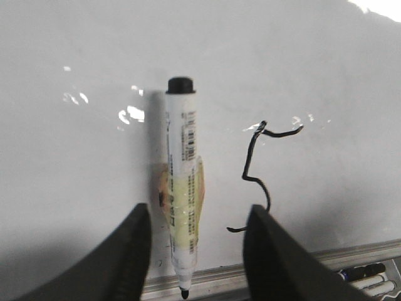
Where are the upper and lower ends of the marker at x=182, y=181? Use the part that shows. x=180, y=77 and x=184, y=298
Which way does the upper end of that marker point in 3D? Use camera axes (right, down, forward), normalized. [0.00, -0.93, -0.36]
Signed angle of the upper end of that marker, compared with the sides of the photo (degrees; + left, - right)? 1
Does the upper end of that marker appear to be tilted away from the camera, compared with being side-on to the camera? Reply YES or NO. NO
